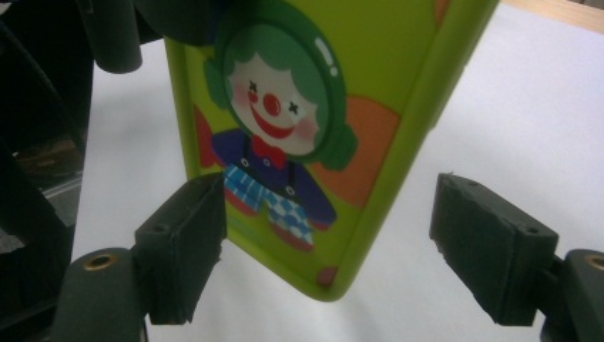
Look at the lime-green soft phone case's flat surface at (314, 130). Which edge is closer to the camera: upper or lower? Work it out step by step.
Normal (right, down, forward): [-0.59, 0.48, -0.66]
Result: upper
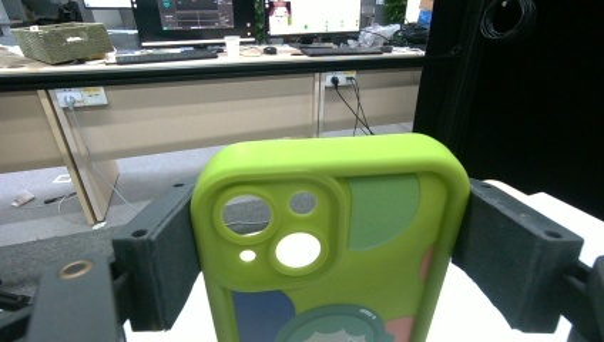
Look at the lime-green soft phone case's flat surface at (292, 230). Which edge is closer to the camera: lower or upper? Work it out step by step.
Normal (right, down, forward): [0.10, 0.37, -0.92]
Result: upper
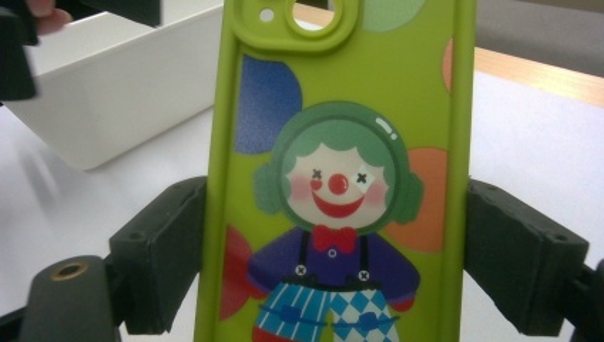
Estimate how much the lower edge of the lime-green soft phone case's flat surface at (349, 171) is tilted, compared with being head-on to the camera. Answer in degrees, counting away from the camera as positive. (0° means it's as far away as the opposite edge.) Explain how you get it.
Normal (right, down, forward): [-0.06, -0.04, -1.00]
Result: -2
